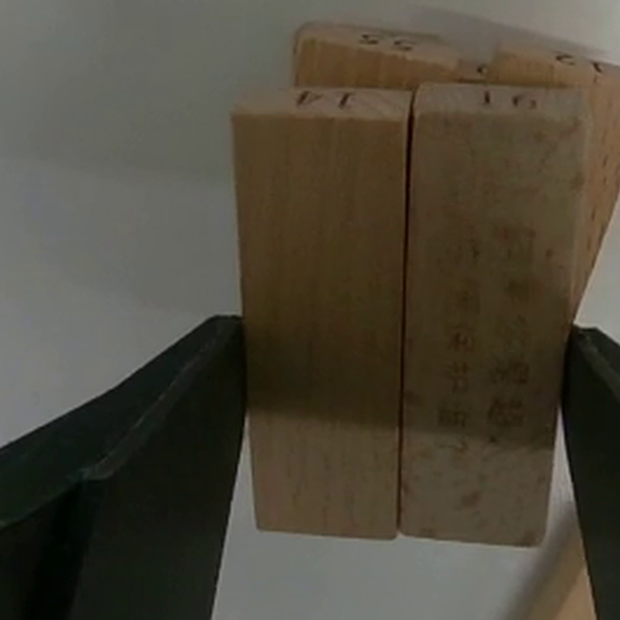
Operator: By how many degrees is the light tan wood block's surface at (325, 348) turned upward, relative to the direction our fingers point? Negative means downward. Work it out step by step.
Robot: Normal (right, down, forward): (-0.20, 0.44, -0.87)
Fingers: (0.06, -0.82, 0.57)
Result: 29
